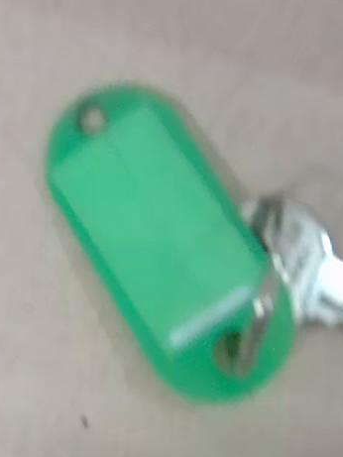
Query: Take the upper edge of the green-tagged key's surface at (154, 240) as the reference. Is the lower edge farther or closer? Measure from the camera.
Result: Closer.
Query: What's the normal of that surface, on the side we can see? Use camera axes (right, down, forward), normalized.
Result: (0.02, -0.17, -0.99)
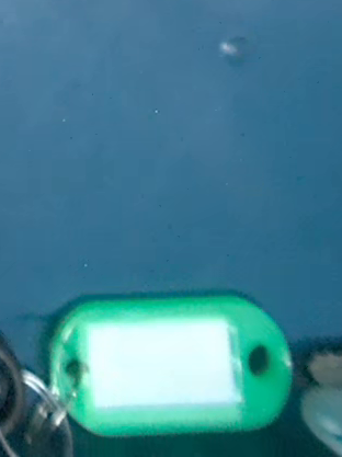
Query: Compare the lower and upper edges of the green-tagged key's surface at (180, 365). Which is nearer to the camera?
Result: Upper.
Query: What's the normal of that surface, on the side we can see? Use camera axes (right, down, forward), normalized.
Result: (0.55, 0.23, -0.80)
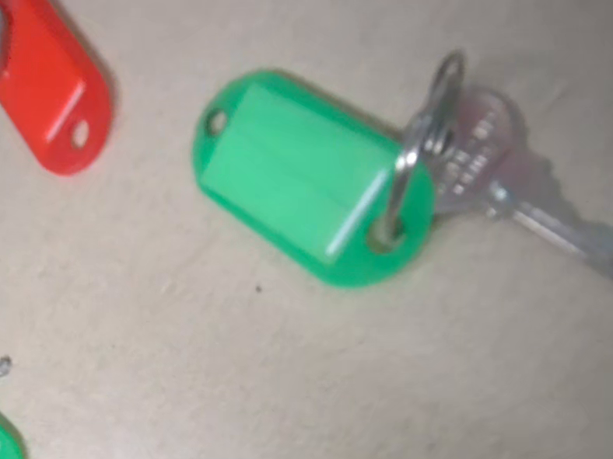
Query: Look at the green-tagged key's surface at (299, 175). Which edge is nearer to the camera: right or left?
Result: Right.
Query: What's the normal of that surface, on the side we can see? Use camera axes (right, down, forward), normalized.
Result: (-0.29, -0.25, -0.92)
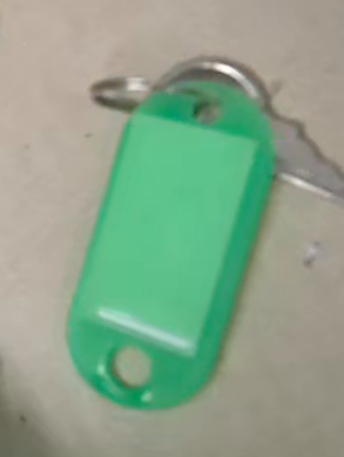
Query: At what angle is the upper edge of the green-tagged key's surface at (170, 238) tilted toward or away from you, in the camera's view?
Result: Away by 3°.
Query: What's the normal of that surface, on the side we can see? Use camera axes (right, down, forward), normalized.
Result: (-0.04, -0.07, -1.00)
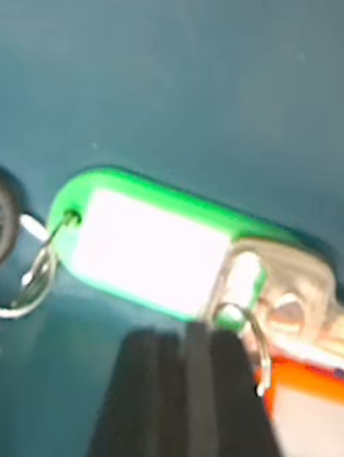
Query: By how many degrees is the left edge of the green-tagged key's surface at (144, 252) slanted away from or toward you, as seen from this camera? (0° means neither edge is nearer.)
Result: Away by 11°.
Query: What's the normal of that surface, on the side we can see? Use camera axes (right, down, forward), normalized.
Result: (-0.14, 0.38, -0.91)
